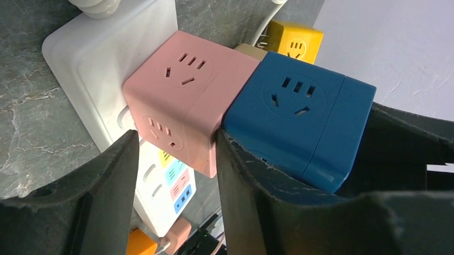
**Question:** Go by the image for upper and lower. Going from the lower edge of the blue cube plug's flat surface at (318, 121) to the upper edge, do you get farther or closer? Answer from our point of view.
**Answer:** Farther

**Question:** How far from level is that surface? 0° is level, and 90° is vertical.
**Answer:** 89 degrees

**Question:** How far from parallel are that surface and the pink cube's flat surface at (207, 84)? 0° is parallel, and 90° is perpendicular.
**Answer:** 4 degrees

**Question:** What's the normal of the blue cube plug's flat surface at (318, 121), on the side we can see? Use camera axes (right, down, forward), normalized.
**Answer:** [0.04, -0.52, -0.85]

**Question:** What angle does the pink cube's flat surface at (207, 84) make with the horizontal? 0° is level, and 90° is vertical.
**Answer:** 88 degrees

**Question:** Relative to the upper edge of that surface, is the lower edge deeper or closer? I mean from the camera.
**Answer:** Closer

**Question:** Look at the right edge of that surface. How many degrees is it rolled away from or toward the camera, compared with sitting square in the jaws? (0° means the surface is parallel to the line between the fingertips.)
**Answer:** Toward by 9 degrees

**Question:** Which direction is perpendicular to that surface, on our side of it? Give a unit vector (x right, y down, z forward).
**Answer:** [-0.03, -0.53, -0.85]

